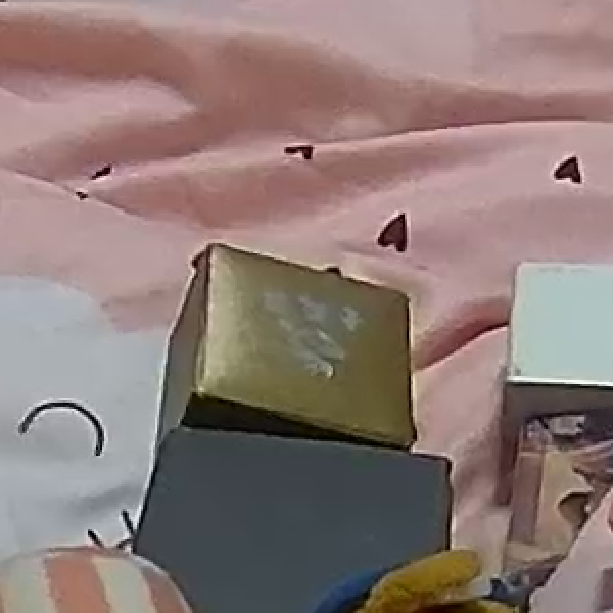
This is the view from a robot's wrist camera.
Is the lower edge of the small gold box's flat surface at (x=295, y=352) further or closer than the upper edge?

closer

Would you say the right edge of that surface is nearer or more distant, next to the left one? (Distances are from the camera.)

more distant

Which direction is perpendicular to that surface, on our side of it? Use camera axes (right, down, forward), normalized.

[0.28, -0.67, -0.68]

